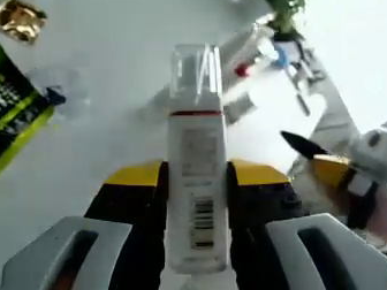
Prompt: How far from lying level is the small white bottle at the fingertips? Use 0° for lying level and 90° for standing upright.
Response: 15 degrees

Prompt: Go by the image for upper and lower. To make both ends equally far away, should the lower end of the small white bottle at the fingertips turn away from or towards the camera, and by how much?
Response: Turn it away from the camera by 4 degrees

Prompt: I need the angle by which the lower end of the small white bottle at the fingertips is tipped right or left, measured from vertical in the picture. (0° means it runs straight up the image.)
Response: Right by 2 degrees

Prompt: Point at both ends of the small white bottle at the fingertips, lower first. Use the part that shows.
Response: 202,273 and 193,44

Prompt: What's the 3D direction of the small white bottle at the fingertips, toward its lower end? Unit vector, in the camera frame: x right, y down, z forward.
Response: [0.04, 0.99, -0.11]

